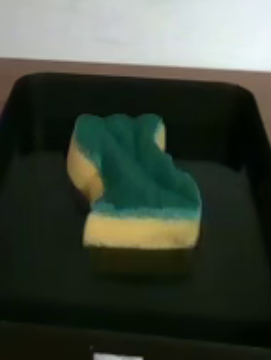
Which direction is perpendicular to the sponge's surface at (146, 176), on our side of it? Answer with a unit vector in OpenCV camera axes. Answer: [0.04, -0.79, -0.61]
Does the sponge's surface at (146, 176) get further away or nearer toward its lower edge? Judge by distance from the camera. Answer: nearer
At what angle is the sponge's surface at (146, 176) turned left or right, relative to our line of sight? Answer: 5 degrees right
